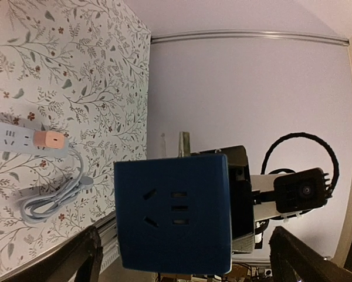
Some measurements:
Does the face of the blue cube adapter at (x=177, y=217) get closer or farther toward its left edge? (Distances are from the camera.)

farther

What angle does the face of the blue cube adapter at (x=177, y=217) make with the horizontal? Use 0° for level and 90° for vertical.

85 deg

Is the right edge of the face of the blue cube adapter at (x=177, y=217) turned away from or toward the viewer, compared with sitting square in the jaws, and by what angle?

toward by 8 deg

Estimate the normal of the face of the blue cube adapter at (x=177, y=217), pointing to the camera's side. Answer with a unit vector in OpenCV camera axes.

[-0.19, -0.14, -0.97]

